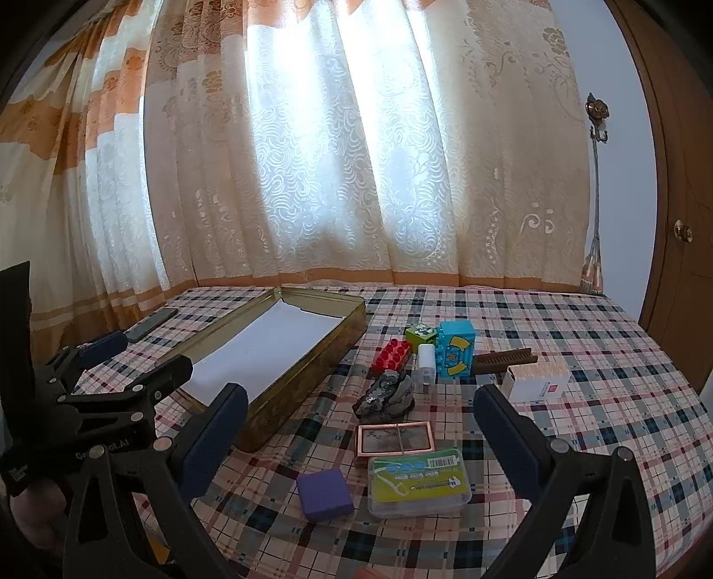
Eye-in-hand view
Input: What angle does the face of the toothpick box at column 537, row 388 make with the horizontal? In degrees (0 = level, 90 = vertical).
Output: 88°
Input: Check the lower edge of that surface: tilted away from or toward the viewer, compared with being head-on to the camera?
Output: away from the viewer
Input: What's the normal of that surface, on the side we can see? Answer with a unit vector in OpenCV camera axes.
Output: x=-0.15, y=0.41, z=-0.90
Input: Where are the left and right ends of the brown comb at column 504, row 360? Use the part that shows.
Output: column 470, row 367 and column 537, row 352
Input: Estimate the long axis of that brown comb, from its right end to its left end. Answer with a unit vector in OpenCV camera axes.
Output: x=-0.99, y=0.12, z=0.01
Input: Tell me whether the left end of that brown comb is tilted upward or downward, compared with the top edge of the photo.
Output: downward
